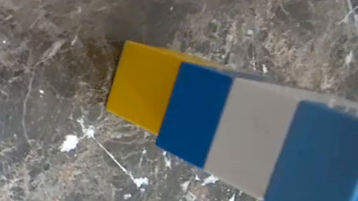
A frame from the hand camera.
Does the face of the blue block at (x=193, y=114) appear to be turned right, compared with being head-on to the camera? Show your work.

Normal (right, down, forward): [-0.59, -0.04, -0.80]
Result: Nope.

